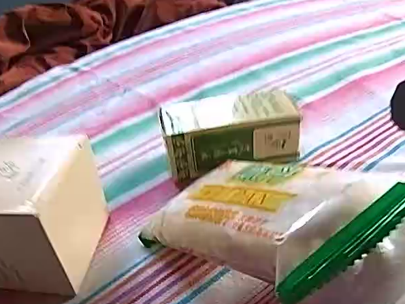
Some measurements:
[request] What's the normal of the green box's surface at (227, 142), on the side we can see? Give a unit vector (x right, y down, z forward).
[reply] [0.18, 0.55, -0.81]
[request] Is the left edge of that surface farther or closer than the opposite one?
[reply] closer
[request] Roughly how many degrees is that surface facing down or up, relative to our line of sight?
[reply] 34° down
